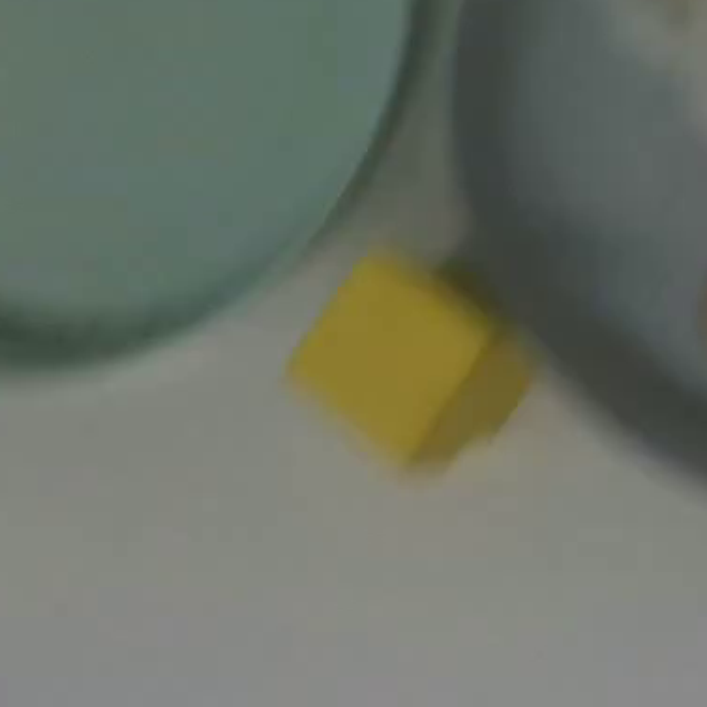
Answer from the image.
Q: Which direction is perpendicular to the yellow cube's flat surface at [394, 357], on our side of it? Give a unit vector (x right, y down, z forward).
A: (-0.44, -0.10, -0.89)
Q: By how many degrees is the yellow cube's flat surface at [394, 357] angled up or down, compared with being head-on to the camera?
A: Up by 6 deg
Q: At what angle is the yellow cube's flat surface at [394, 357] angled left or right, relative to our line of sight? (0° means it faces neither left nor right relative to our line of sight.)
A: Left by 25 deg
